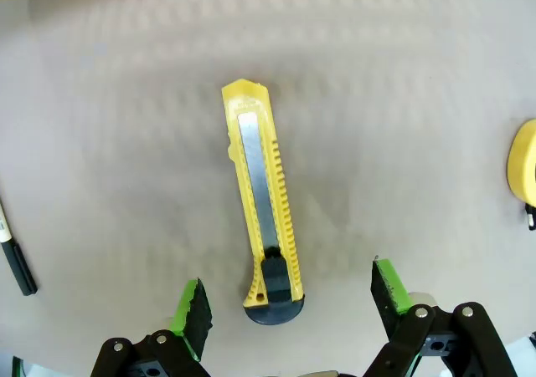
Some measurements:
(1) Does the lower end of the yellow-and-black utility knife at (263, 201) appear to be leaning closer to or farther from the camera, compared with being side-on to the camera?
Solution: farther
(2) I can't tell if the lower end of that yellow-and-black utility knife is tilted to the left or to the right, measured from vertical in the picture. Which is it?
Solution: right
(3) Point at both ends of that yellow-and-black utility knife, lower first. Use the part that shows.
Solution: (283, 323) and (244, 78)
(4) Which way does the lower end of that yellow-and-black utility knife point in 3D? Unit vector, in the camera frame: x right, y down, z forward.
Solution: x=0.15, y=0.95, z=0.26
